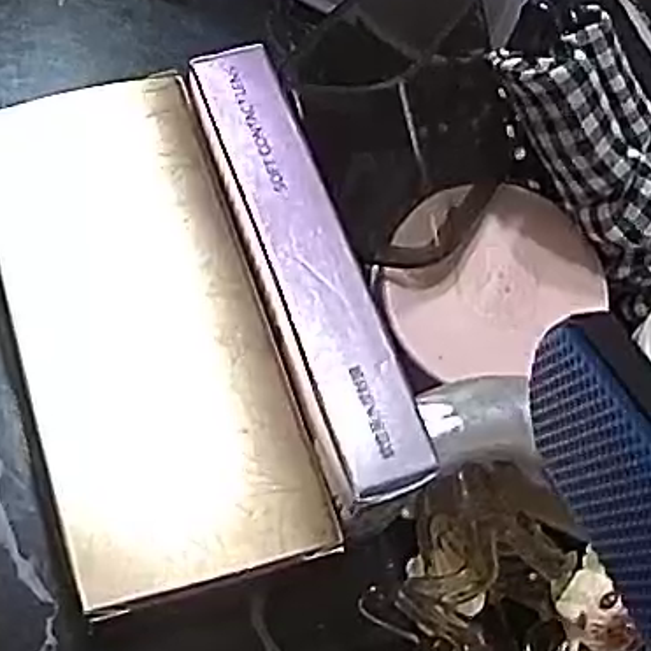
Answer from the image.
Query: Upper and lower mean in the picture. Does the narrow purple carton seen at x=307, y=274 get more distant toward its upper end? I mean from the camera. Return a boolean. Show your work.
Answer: Ends: upper x=219, y=50; lower x=391, y=499
Axis, lower to upper (right, down, forward): (-0.34, -0.89, 0.31)
Result: True
